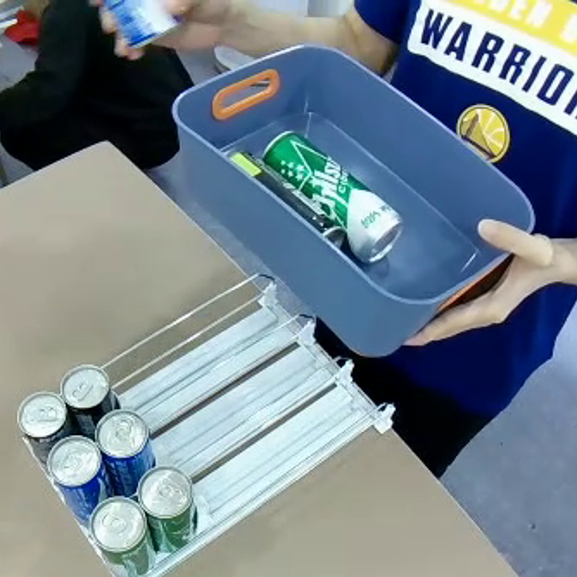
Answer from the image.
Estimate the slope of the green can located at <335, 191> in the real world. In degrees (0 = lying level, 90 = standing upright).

6 degrees

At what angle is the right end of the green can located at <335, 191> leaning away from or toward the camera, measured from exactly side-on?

21 degrees toward the camera

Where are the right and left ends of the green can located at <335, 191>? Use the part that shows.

<394, 246> and <274, 138>

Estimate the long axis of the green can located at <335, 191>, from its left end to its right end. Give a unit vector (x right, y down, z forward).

x=0.66, y=0.68, z=-0.31

